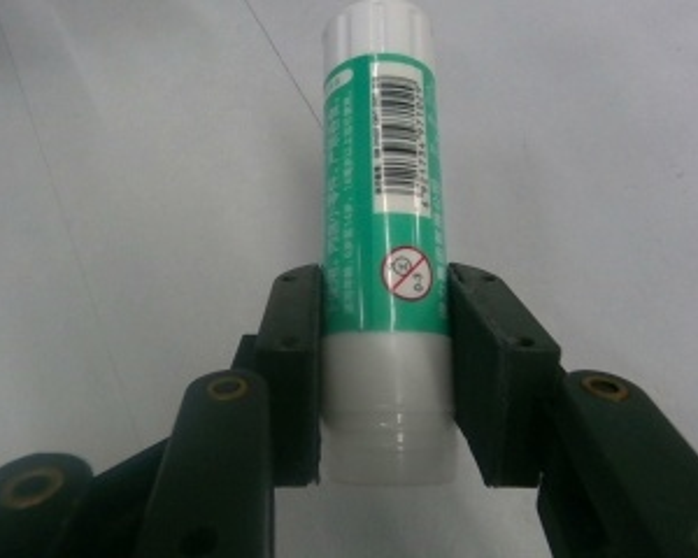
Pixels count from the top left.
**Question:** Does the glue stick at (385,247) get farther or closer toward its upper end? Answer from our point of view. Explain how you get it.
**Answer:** Ends: upper (381,0); lower (388,483)
Axis, lower to upper (right, down, forward): x=0.00, y=-0.97, z=0.24
Result: farther

